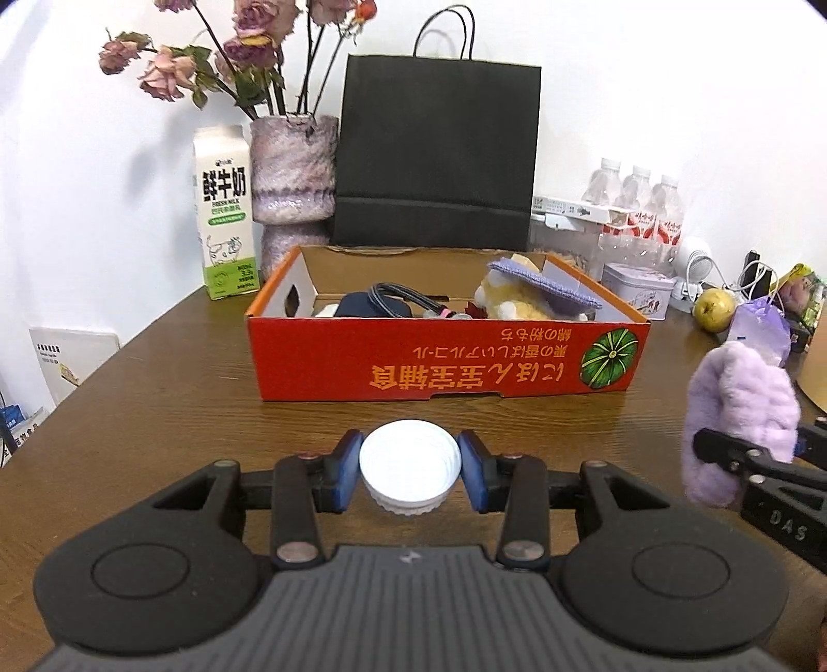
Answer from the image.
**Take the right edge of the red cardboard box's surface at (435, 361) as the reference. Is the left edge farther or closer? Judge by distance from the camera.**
closer

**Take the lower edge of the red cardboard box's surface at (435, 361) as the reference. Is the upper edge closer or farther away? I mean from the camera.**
closer

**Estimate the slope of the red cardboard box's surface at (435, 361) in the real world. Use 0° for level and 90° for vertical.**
87 degrees

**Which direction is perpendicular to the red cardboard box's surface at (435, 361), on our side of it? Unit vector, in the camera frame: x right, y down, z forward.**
x=0.11, y=0.49, z=-0.87

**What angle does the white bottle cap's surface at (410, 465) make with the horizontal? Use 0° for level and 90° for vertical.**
16 degrees

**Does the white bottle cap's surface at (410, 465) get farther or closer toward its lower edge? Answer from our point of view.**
closer

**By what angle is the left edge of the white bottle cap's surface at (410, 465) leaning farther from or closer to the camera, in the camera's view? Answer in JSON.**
{"direction": "farther", "degrees": 3}

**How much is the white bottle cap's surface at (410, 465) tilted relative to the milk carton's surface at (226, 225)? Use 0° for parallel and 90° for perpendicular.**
80 degrees

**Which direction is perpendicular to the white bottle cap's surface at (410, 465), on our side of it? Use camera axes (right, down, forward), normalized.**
x=-0.04, y=-0.76, z=-0.65

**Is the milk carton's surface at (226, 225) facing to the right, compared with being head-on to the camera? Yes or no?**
yes

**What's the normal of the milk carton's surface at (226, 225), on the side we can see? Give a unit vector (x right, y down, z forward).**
x=0.58, y=0.37, z=-0.73

